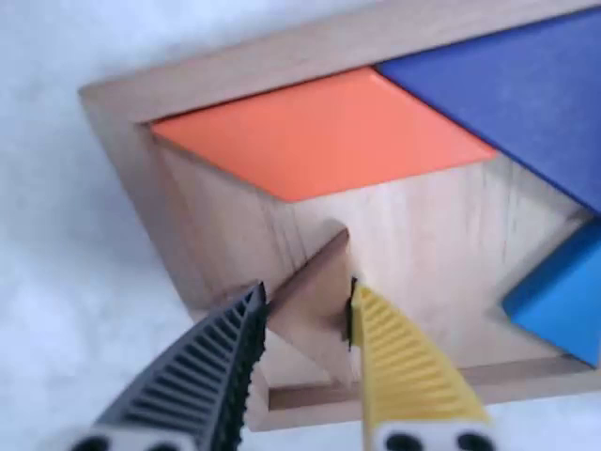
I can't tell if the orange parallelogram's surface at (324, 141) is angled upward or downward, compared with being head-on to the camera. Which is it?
Downward
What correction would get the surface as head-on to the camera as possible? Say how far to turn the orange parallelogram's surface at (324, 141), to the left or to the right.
0 deg
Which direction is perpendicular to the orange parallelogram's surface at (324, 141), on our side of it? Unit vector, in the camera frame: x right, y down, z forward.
[-0.05, 0.52, -0.86]
